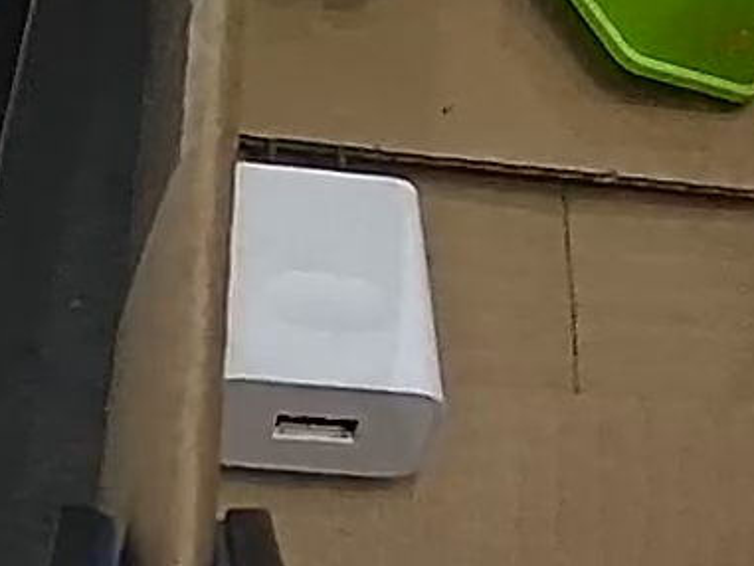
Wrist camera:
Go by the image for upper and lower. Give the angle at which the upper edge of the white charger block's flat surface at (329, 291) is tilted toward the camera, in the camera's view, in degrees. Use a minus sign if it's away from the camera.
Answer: -37
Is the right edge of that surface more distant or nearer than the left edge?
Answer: More distant.
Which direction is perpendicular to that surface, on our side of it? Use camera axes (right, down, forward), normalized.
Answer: (0.17, -0.60, -0.78)
